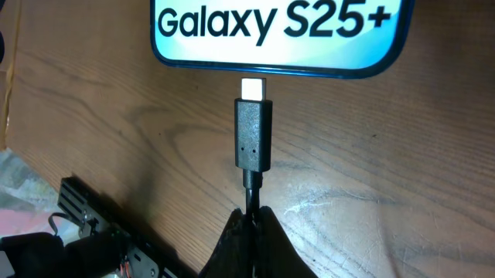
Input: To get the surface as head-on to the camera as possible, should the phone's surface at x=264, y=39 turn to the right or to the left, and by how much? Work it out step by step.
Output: Normal (right, down, forward): x=-0.38, y=0.18, z=-0.91
Result: Turn it to the right by 19 degrees.
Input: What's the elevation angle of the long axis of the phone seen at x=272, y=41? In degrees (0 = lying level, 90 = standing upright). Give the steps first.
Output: Ends: right x=405, y=41; left x=151, y=41
Axis, left to right (right, down, forward): x=0.92, y=0.14, z=-0.36
Up: x=-0.50, y=0.03, z=-0.87
Result: 8 degrees.
